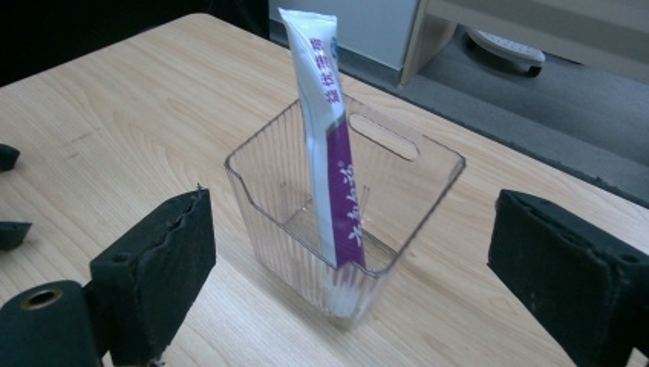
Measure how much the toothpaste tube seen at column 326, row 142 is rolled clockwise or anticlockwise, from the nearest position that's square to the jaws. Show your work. Ends: upper column 307, row 5; lower column 344, row 267
Axis, lower to upper (right, down, forward): (-0.14, -0.97, -0.19)
Fingers: (-0.01, -0.31, 0.95)
Result: Anticlockwise by 8 deg.
